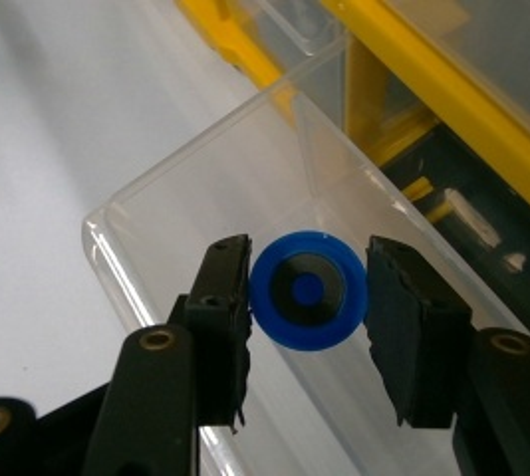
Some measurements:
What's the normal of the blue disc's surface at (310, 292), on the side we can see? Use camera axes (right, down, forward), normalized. [-0.03, -0.25, -0.97]
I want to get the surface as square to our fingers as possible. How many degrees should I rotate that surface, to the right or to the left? turn it 2° to the right
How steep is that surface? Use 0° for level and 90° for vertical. 11°
